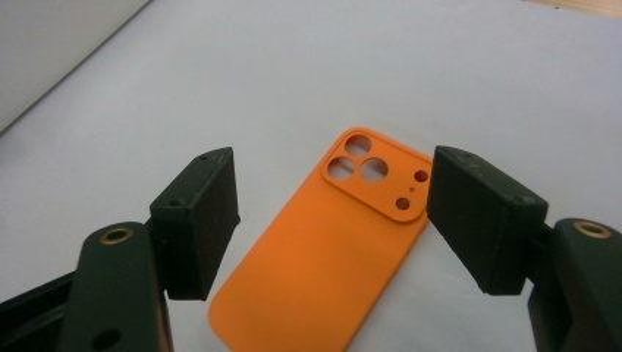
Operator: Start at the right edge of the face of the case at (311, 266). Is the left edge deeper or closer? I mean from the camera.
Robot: deeper
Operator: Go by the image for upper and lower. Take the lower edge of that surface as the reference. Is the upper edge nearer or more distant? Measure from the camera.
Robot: more distant
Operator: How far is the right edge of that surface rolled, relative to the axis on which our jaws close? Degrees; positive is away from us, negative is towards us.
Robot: -12
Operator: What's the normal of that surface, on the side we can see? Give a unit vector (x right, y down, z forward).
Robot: [-0.21, -0.44, -0.88]
